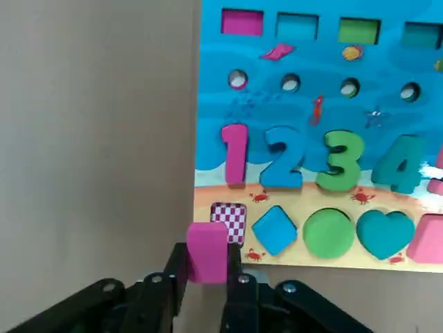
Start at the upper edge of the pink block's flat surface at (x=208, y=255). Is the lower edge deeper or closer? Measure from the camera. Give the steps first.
Normal (right, down, forward): (0.03, 0.09, -1.00)
Result: deeper

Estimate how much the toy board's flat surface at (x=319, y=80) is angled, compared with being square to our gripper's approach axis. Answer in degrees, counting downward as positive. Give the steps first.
Normal (right, down, forward): (0.01, 0.18, -0.98)
Fingers: (0.02, -0.11, 0.99)
Result: 4

